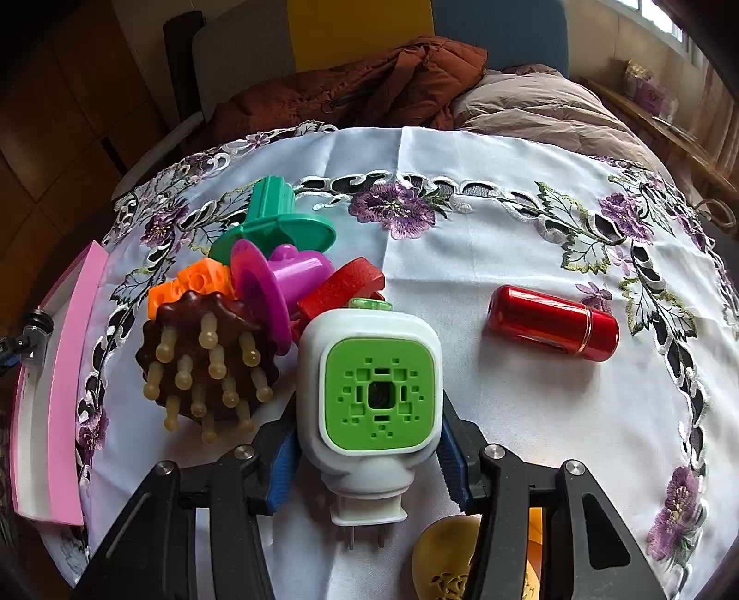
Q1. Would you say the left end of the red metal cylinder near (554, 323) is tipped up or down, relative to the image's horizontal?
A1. up

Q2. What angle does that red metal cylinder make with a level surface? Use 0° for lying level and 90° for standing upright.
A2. 4 degrees

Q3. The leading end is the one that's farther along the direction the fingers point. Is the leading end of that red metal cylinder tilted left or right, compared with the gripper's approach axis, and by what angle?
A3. 68 degrees left

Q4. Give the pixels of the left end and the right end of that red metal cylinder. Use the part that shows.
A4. (489, 305) and (617, 343)

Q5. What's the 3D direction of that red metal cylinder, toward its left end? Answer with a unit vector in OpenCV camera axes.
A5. (-0.92, -0.22, 0.34)

